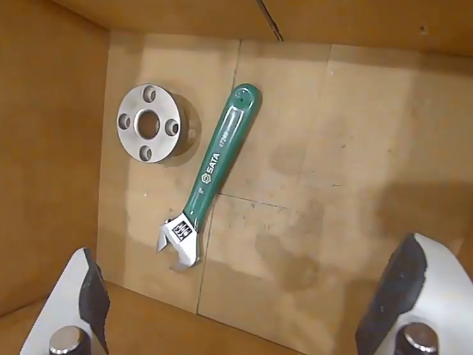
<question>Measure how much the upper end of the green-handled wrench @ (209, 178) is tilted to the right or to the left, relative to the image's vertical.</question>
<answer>25° right</answer>
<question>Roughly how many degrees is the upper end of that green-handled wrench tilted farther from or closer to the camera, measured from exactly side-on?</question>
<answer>16° closer</answer>
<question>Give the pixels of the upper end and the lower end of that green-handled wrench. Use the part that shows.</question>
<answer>(253, 85) and (168, 266)</answer>
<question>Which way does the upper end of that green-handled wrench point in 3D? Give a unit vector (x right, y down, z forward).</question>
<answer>[0.45, -0.87, -0.21]</answer>
